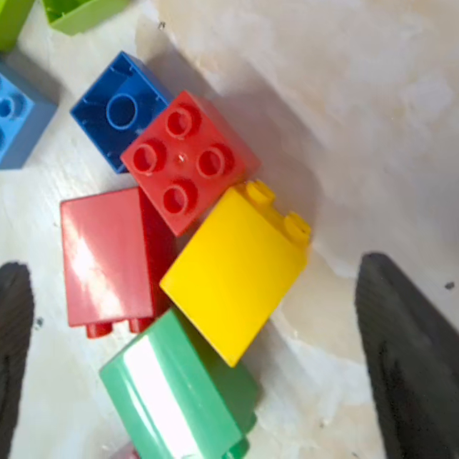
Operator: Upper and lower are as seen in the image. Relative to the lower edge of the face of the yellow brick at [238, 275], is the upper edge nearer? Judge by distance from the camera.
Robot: yes
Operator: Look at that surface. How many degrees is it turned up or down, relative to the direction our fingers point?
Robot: 42° up
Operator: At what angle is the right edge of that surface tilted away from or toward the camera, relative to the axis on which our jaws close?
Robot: 15° toward the camera
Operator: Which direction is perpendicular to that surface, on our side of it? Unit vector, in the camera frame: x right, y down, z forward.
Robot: (-0.20, 0.11, -0.97)
